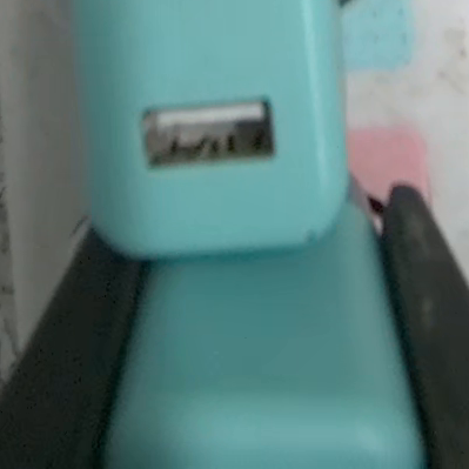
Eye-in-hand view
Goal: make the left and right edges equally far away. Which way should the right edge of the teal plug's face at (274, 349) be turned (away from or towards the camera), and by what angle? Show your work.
Normal (right, down, forward): (-0.03, -0.82, -0.56)
Result: turn it 1 degree away from the camera

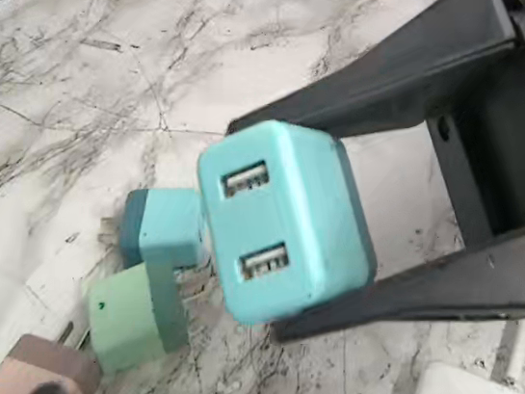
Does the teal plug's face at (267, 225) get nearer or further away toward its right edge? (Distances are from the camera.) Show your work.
Normal (right, down, forward): (-0.42, -0.03, -0.91)
Result: nearer

